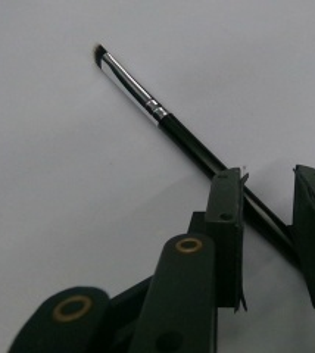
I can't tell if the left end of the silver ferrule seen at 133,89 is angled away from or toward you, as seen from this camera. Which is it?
away
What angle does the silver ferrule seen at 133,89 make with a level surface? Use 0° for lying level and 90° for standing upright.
1°
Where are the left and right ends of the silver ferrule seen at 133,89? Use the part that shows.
100,57 and 162,118
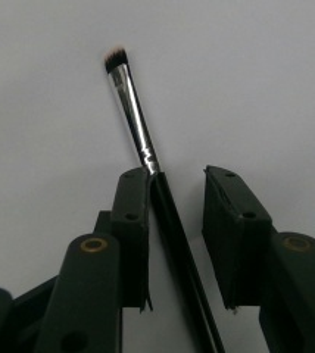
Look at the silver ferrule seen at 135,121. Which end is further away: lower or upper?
upper
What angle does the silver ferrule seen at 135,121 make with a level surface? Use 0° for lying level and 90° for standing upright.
0°
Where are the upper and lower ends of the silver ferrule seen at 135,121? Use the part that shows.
116,66 and 154,174
